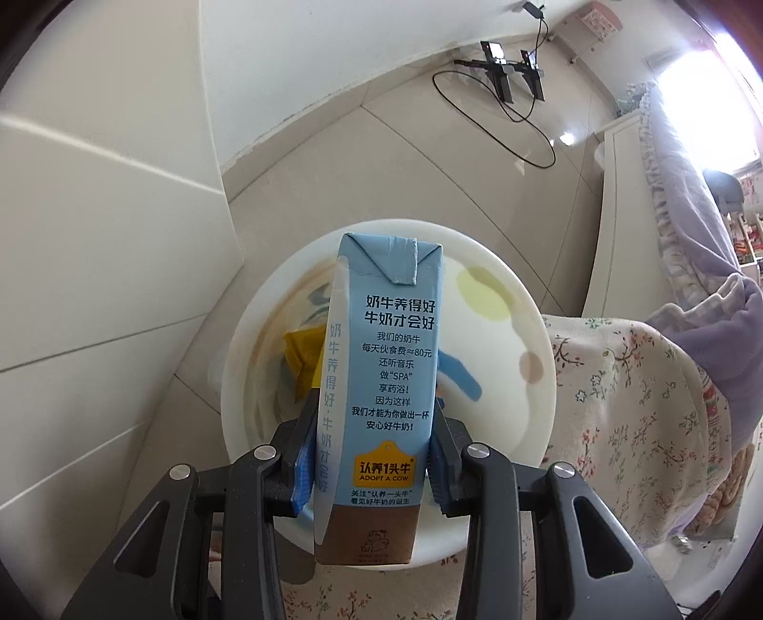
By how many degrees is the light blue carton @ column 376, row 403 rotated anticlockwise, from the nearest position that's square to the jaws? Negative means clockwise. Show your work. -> Ends: upper column 390, row 235; lower column 359, row 567
Axis, lower to upper (right, down, forward): (0.08, -0.99, 0.14)
Fingers: (-0.04, -0.23, 0.97)
Result: -5
